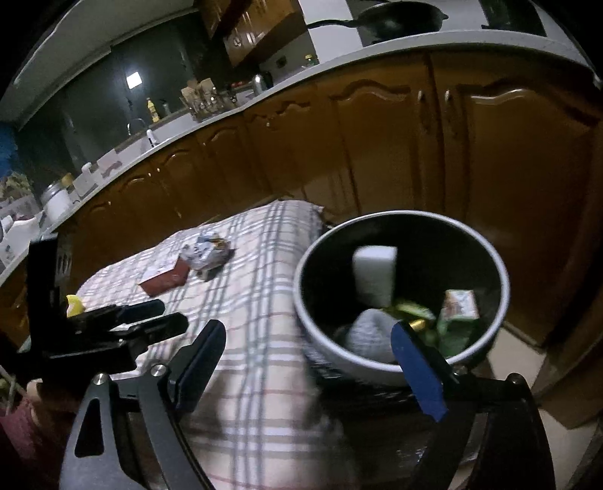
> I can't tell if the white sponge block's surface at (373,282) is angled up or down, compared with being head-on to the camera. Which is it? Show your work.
Normal (right, down, forward): [-0.42, 0.40, -0.82]
Result: down
